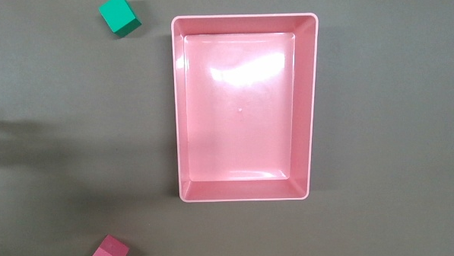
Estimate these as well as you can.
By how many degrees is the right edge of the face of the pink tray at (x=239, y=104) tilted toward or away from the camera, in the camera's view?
5 degrees away

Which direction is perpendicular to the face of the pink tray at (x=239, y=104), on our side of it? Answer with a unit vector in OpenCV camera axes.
(0.04, 0.12, -0.99)

